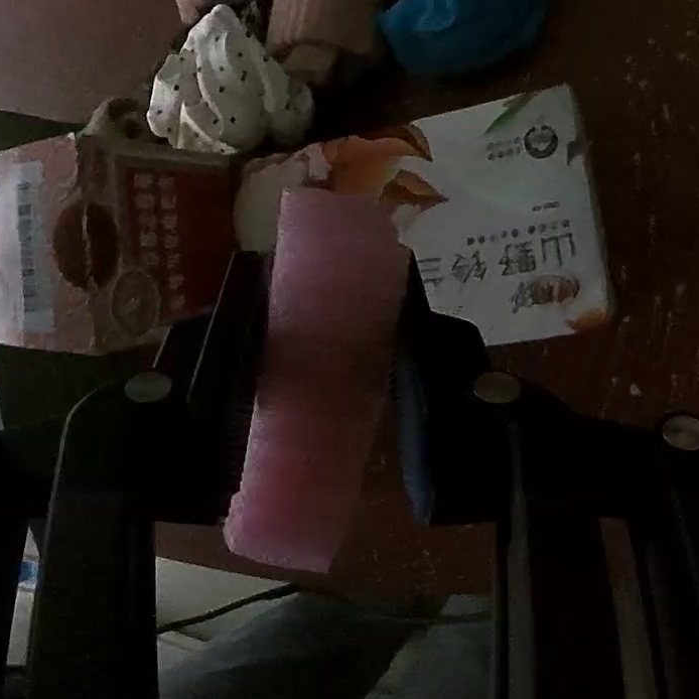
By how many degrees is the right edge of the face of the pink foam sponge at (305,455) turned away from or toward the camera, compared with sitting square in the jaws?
0°

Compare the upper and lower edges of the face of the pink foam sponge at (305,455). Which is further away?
lower

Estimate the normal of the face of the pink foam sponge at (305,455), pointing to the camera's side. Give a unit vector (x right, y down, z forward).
x=0.04, y=0.44, z=-0.90

